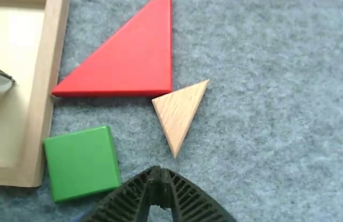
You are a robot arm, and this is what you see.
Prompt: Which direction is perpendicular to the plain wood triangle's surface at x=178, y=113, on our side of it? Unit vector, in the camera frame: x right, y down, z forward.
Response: [-0.02, -0.23, -0.97]

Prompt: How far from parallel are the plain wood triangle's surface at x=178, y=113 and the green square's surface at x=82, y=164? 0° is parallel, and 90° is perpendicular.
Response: 1°.

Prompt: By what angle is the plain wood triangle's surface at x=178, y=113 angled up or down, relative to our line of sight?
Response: 12° up.

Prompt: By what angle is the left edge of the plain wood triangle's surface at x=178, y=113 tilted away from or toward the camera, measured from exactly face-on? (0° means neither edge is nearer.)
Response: 0°.

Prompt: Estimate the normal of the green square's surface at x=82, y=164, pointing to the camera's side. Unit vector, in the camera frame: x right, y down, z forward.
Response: [-0.03, -0.24, -0.97]

